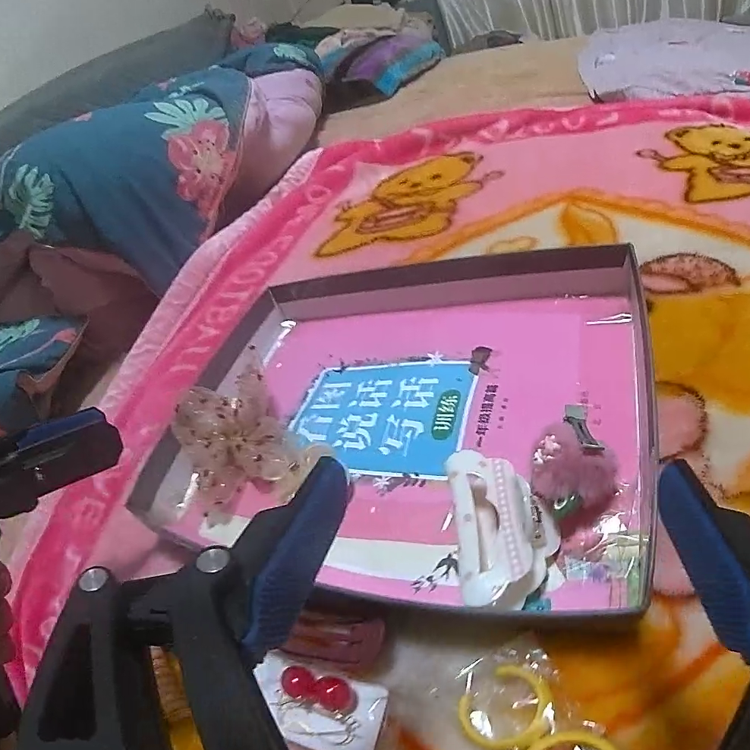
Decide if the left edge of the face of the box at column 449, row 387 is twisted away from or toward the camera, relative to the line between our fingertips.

Away from the camera.

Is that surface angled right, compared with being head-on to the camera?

Nope.

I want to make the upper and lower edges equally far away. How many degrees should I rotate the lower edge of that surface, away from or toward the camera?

Turn it 43° away from the camera.

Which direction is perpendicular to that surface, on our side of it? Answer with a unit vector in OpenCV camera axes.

[-0.39, -0.68, -0.62]

